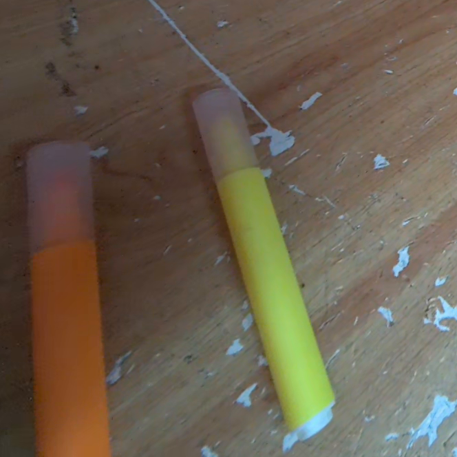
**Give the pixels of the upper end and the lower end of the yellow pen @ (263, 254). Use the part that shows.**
(215, 89) and (315, 433)

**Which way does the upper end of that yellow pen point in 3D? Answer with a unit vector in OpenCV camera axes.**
(-0.32, -0.93, 0.15)

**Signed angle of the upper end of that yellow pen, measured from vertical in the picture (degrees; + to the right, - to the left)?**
-16

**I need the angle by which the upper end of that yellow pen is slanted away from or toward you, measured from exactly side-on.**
6 degrees away from me

